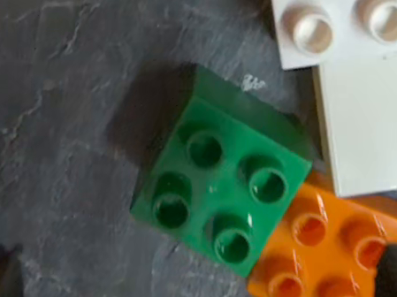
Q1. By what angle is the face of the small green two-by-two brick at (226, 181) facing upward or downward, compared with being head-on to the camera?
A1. 28 deg downward

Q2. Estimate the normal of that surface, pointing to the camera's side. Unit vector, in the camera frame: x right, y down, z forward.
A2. x=-0.03, y=0.42, z=-0.91

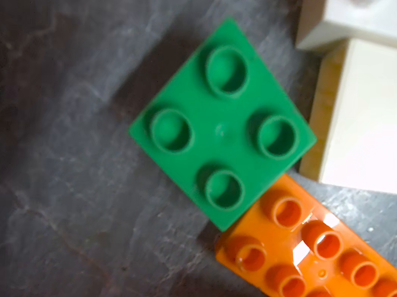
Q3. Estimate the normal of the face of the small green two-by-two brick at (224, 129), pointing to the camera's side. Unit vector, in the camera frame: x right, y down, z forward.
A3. x=-0.05, y=0.03, z=-1.00

